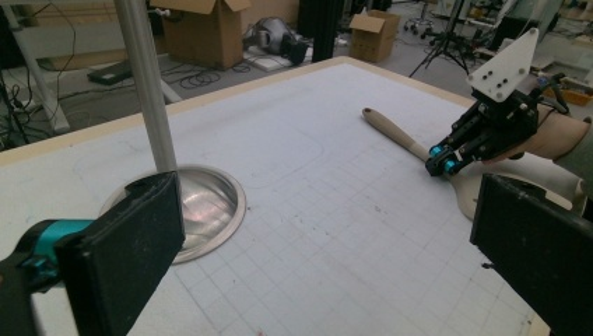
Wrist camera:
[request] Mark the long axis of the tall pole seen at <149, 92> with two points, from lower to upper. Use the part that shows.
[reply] <166, 171> and <130, 0>
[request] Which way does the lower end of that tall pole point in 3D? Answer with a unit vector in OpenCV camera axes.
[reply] x=-0.08, y=0.80, z=0.59
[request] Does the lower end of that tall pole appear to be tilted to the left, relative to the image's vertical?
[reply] nope
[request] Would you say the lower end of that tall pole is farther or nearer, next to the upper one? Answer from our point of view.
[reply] farther
